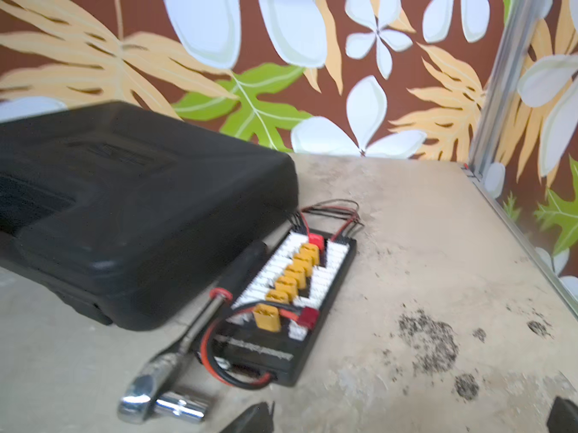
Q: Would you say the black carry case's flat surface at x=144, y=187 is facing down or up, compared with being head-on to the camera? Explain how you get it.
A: Normal (right, down, forward): (-0.07, -0.83, -0.55)
Result: up
